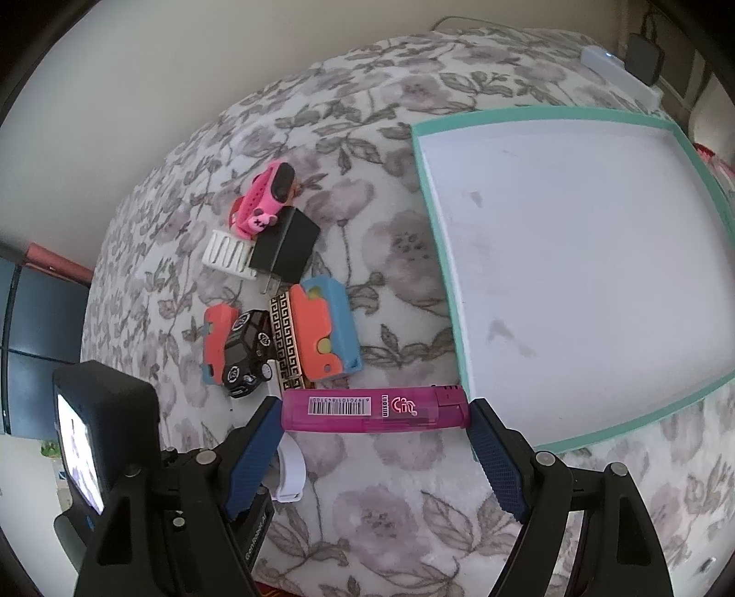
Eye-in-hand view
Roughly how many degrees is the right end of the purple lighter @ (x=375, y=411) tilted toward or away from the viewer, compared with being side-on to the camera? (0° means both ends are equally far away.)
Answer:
1 deg toward
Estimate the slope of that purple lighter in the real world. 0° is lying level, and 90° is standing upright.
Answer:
18 deg
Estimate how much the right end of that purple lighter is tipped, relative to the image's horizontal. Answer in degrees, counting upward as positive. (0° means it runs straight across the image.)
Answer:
1
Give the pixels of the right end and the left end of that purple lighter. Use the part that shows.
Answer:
(x=468, y=405) and (x=281, y=409)
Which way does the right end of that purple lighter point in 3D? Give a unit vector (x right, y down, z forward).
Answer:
(1.00, -0.03, -0.04)
